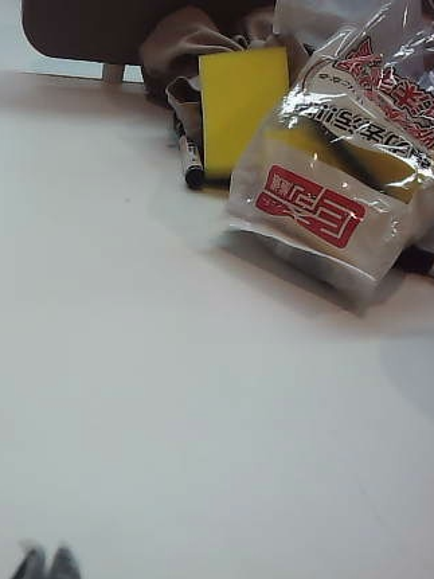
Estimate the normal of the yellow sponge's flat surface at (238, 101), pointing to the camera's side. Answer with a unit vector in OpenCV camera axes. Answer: (0.01, -0.21, -0.98)
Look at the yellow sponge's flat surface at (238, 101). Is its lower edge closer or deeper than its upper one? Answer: Closer
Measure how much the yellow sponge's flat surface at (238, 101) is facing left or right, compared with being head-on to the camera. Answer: 2° right
